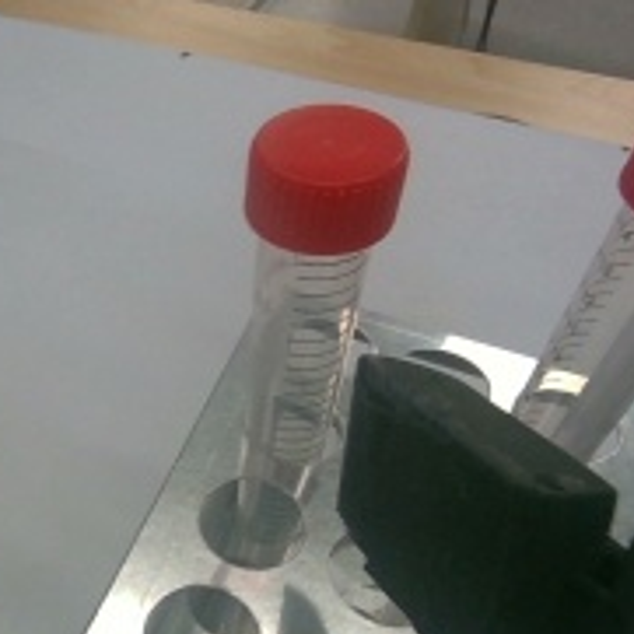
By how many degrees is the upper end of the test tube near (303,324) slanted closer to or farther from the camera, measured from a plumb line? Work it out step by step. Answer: Ends: upper (336,107); lower (272,525)
Axis, lower to upper (right, down, forward): [0.11, -0.73, -0.68]
Up: [0.17, -0.71, -0.68]
Result: 0°.
